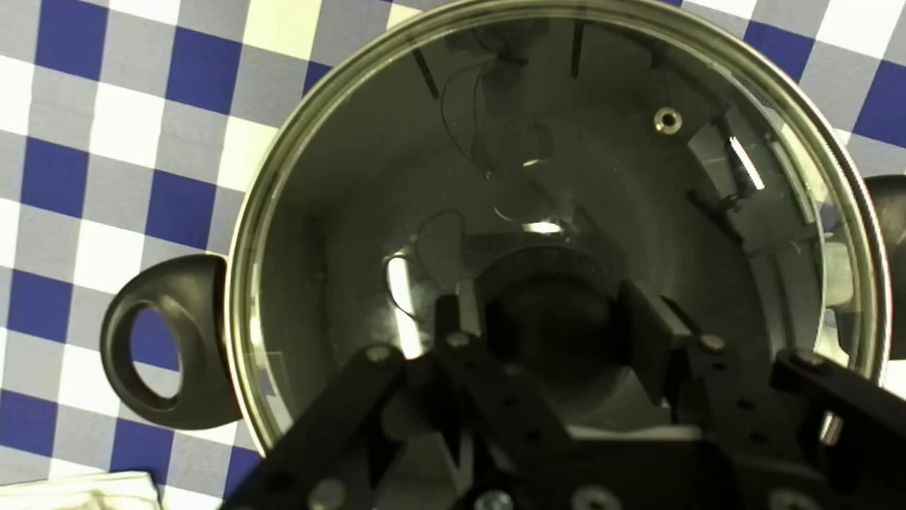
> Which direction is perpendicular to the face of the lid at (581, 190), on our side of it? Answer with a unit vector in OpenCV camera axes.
(-0.12, 0.08, -0.99)
